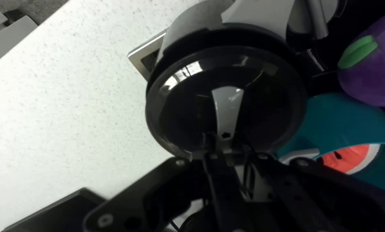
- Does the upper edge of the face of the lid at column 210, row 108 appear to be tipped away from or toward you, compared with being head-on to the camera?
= Toward me
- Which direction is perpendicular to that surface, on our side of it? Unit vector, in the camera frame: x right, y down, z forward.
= x=0.02, y=0.64, z=-0.76
